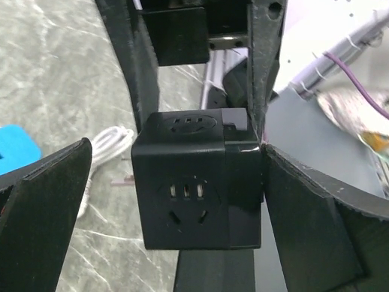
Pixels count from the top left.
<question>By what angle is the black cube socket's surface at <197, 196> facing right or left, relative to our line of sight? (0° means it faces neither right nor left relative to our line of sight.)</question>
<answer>Right by 1 degree.</answer>
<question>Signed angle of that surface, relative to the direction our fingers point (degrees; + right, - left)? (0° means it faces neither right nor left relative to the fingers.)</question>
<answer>-1</answer>
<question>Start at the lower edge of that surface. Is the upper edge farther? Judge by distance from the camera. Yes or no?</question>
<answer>No.</answer>
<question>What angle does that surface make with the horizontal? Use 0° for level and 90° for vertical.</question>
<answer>61 degrees.</answer>
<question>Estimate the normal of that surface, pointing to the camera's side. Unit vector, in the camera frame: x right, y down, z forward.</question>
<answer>x=0.01, y=0.36, z=-0.93</answer>
